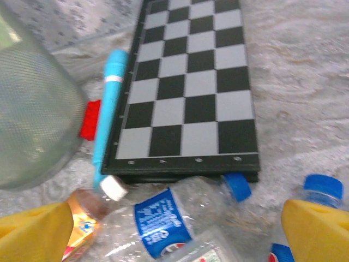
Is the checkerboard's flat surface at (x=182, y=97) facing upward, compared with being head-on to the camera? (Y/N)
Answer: Y
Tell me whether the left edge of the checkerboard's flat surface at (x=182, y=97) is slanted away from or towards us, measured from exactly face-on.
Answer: Away.
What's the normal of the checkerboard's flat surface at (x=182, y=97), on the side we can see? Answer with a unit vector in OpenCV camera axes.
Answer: (-0.28, -0.47, -0.84)
